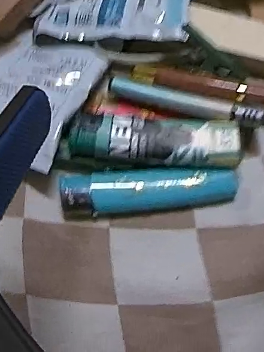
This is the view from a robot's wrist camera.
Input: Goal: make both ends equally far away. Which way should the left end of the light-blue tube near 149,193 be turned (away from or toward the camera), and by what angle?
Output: turn it 6 degrees away from the camera
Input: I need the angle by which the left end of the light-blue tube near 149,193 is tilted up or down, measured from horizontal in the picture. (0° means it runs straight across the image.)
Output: 4 degrees down
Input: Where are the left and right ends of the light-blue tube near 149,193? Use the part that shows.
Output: 59,195 and 239,182
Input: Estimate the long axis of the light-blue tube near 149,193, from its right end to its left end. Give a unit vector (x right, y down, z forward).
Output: (-1.00, 0.07, -0.06)
